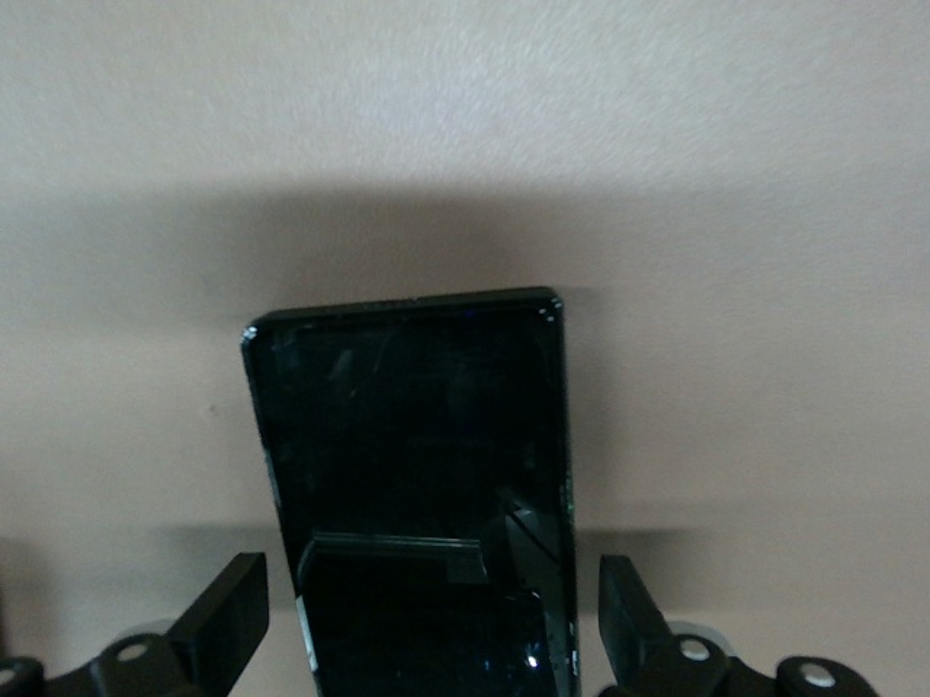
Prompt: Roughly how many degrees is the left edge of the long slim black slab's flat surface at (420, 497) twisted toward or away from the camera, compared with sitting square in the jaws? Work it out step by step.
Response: Normal (right, down, forward): [-0.02, 0.26, -0.96]
Line between the fingertips: [1.00, -0.02, -0.01]
Result: 1° away

